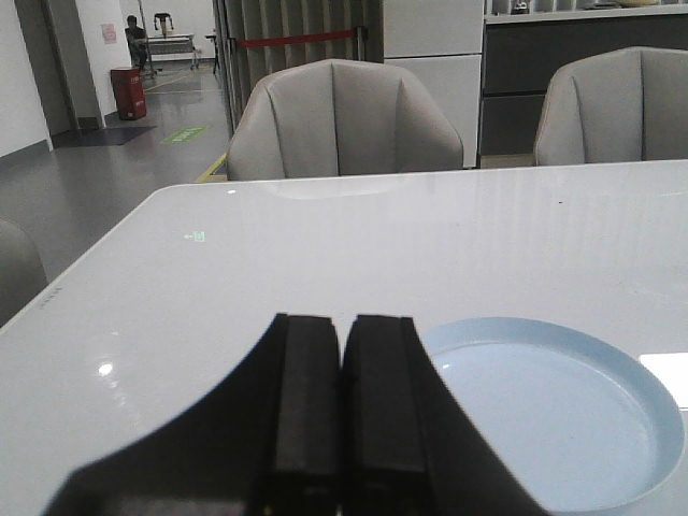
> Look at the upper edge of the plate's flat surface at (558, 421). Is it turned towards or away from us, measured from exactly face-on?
Away from us.
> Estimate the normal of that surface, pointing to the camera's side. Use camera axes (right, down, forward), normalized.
(-0.07, -0.91, -0.42)
